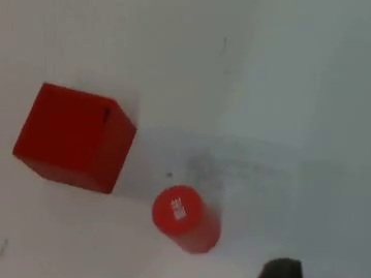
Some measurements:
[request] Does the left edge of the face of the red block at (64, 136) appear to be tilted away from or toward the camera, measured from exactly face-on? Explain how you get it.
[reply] Normal (right, down, forward): (-0.20, -0.36, -0.91)
Result: Away from the camera.
